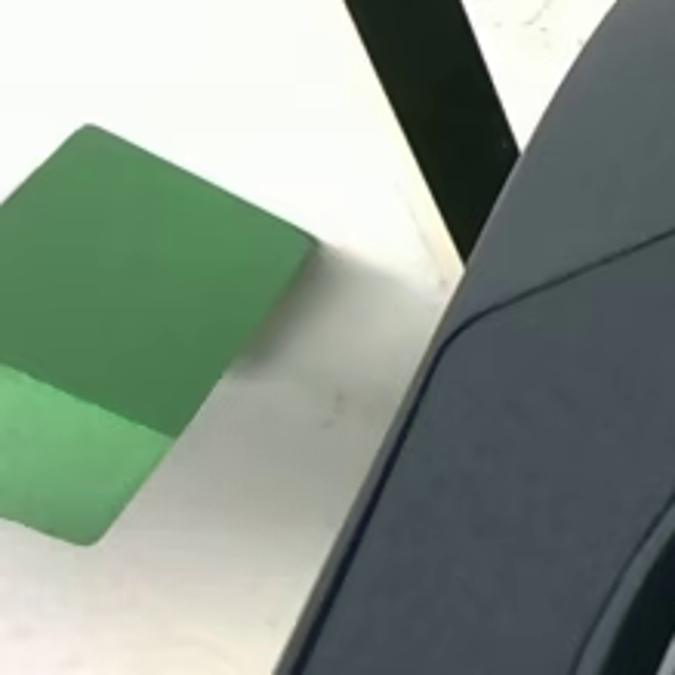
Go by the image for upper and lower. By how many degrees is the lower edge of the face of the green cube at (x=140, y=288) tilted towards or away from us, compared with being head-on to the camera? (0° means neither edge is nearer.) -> Towards by 29 degrees
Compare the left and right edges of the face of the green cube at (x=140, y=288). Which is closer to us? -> Left
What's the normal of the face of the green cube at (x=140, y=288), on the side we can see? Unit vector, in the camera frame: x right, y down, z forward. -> x=0.33, y=-0.44, z=-0.83
